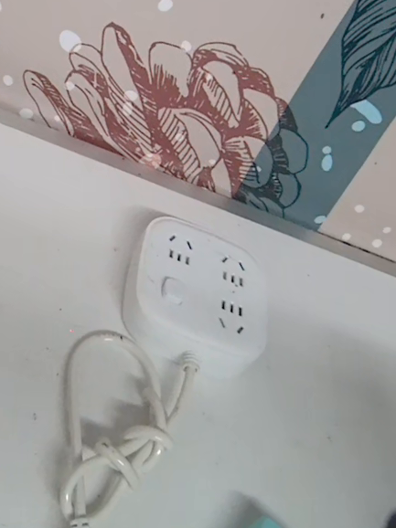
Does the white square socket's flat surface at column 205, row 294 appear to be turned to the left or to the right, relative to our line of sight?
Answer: Right.
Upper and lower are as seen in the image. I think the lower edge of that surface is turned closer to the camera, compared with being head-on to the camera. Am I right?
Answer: Yep.
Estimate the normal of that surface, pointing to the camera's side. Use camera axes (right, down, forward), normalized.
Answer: x=0.43, y=-0.57, z=-0.70
